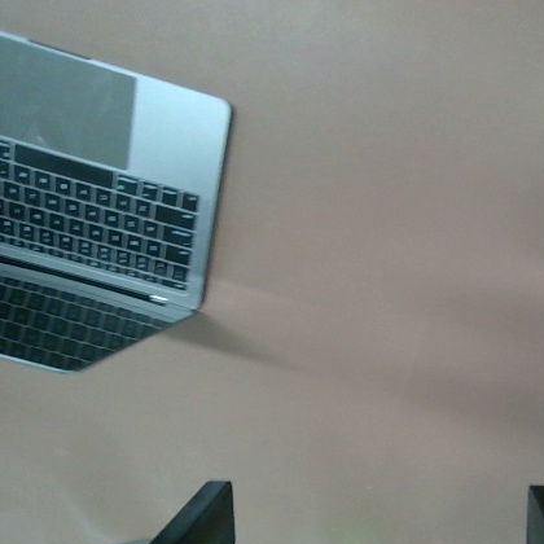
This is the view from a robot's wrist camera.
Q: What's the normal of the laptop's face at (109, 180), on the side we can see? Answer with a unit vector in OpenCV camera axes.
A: x=-0.26, y=0.25, z=-0.93
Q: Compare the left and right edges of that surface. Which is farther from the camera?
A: left
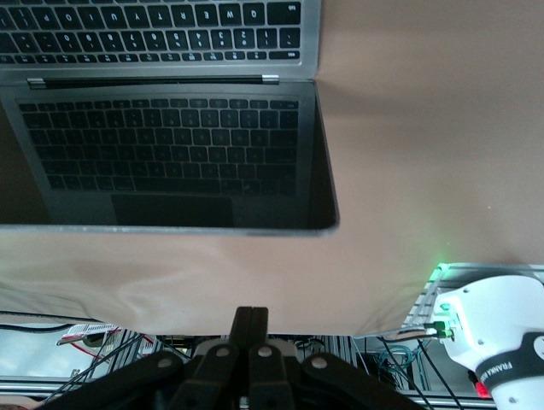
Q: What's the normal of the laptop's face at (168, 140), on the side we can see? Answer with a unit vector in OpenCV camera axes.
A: x=-0.05, y=-0.76, z=-0.65
